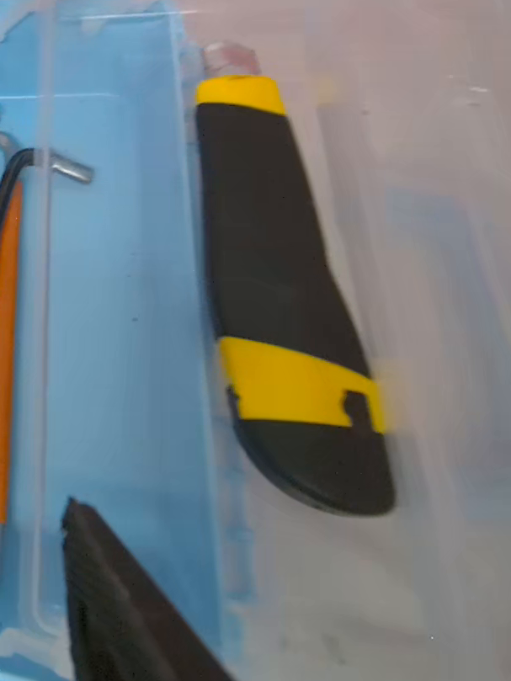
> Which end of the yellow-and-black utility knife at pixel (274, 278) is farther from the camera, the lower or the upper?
upper
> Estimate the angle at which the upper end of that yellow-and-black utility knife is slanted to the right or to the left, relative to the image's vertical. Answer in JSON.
{"direction": "left", "degrees": 13}
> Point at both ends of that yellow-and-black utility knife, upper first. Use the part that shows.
(227, 72) and (328, 515)
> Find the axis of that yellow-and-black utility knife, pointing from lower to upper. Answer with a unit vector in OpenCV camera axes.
x=-0.13, y=-0.95, z=0.30
